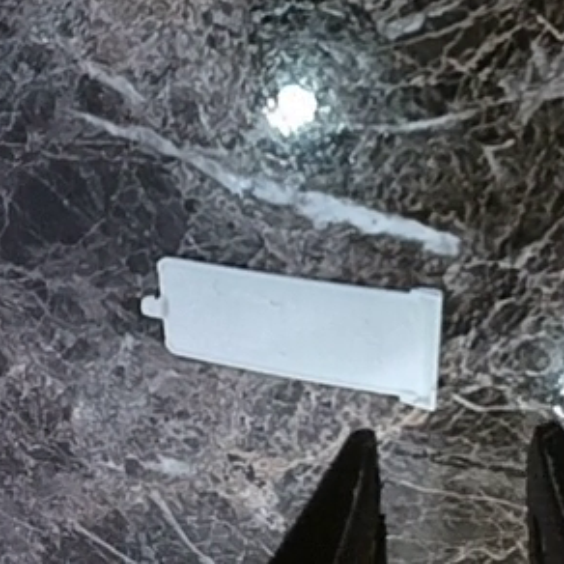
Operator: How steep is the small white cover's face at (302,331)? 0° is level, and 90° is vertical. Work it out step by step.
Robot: Normal (right, down, forward): (-0.35, 0.40, -0.85)
Up: (-0.35, 0.40, -0.84)
Result: 0 deg
